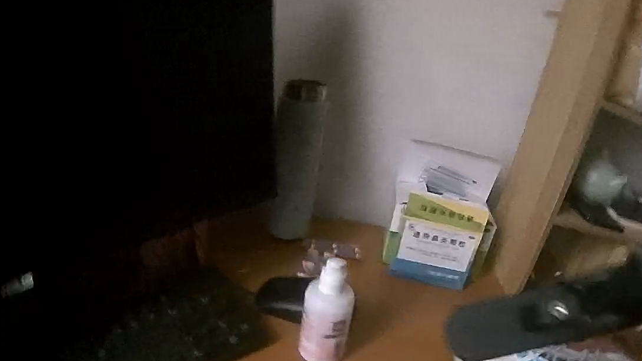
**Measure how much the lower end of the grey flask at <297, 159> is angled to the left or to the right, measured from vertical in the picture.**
4° left

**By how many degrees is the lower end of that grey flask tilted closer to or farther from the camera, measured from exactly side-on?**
19° farther

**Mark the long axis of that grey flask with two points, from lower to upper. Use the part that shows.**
<292, 240> and <304, 79>

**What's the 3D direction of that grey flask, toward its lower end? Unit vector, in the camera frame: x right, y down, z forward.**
[-0.08, 0.93, 0.36]

